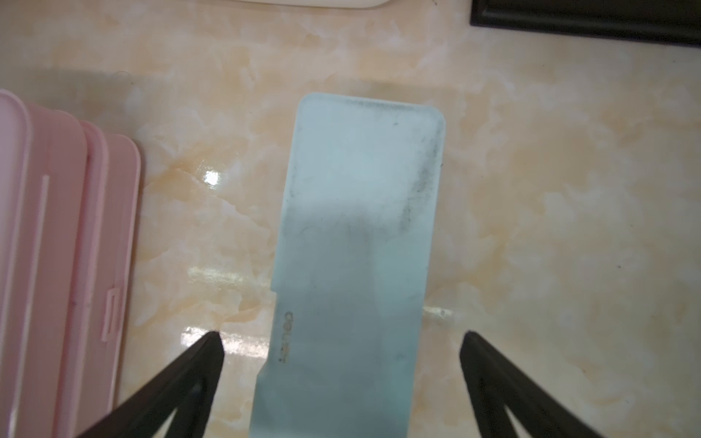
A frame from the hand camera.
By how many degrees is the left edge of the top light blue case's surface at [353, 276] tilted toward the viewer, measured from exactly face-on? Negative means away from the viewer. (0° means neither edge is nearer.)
0

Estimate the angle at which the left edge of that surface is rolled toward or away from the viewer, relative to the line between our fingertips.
away by 2°

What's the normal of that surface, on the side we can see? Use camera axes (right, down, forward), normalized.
x=-0.01, y=-0.03, z=-1.00

